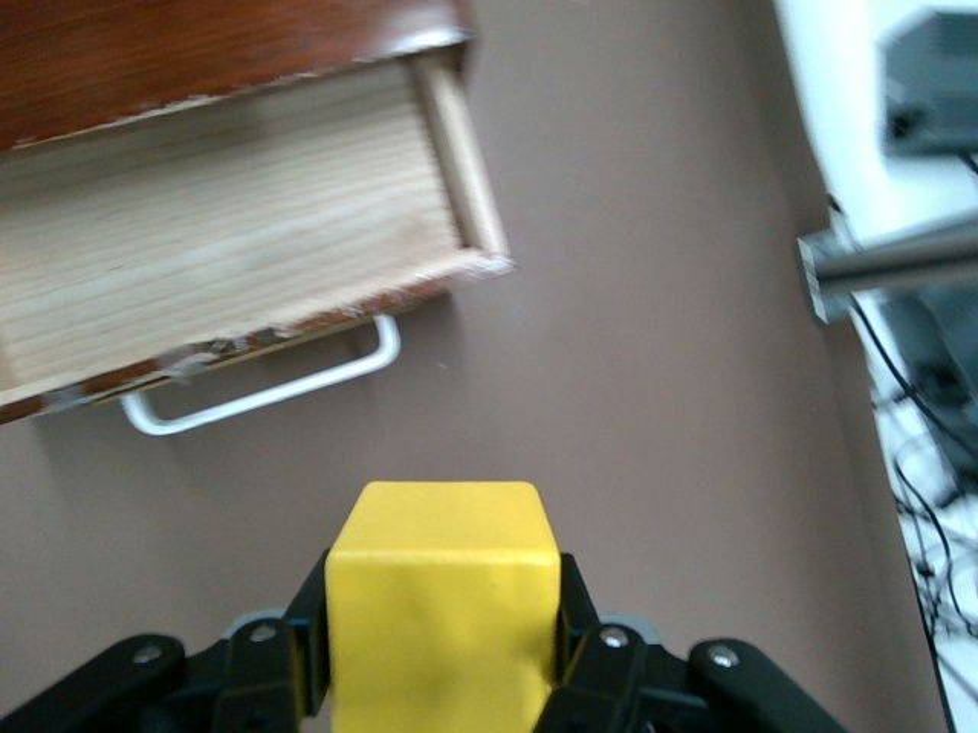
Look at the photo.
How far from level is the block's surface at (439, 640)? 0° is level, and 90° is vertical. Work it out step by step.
Normal (right, down, forward): x=0.03, y=0.09, z=-1.00
Up: x=0.16, y=0.02, z=-0.99
Result: 8 degrees

